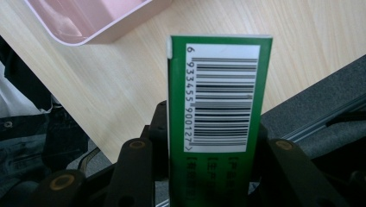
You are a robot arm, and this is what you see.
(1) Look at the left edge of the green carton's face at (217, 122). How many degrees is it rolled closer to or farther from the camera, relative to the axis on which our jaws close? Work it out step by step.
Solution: Normal (right, down, forward): (0.03, 0.31, -0.95)
Line between the fingertips: (1.00, 0.01, 0.01)
Result: closer to the camera by 1°
